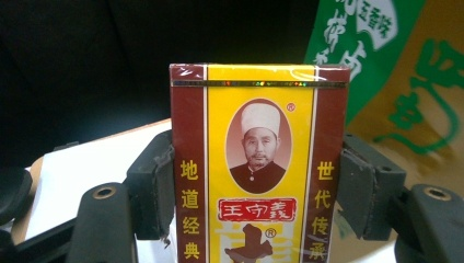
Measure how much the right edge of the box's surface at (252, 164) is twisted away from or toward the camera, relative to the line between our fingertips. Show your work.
Normal (right, down, forward): [0.01, 0.20, -0.98]
Line between the fingertips: [1.00, 0.01, 0.01]
Result: 0 degrees
